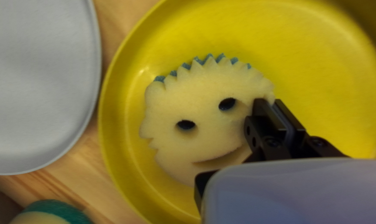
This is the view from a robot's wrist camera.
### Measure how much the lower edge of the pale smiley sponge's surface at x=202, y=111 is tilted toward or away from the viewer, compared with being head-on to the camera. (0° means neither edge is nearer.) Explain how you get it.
Normal (right, down, forward): (-0.01, 0.42, -0.91)
Result: Away by 25 degrees

